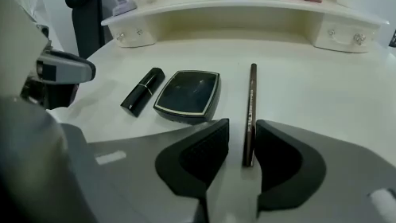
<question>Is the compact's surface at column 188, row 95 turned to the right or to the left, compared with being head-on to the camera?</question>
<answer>left</answer>
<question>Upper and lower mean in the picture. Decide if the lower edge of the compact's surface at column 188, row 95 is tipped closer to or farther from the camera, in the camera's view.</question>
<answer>closer</answer>
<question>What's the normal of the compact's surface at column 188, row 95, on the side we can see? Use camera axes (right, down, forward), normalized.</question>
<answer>x=-0.28, y=-0.50, z=-0.82</answer>
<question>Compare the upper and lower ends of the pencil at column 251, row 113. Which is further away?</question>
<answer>upper</answer>
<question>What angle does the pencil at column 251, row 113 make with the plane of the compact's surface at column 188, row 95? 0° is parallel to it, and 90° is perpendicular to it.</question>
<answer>1 deg</answer>
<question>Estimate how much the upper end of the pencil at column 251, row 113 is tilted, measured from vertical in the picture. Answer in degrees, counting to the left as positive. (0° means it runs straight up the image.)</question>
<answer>-4</answer>
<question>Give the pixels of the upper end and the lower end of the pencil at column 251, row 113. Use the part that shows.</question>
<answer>column 254, row 64 and column 247, row 167</answer>
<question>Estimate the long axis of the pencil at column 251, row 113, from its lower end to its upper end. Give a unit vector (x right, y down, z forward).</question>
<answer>x=0.32, y=-0.86, z=0.40</answer>
